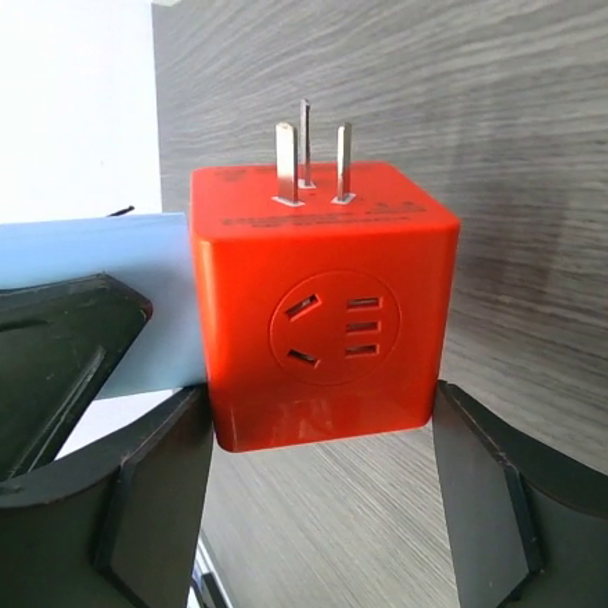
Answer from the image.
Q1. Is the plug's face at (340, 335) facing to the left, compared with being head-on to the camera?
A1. nope

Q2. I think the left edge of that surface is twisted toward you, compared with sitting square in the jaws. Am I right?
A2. yep

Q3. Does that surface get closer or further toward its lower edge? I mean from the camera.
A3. further

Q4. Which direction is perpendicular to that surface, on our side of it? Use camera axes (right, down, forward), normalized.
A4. x=0.15, y=0.45, z=-0.88

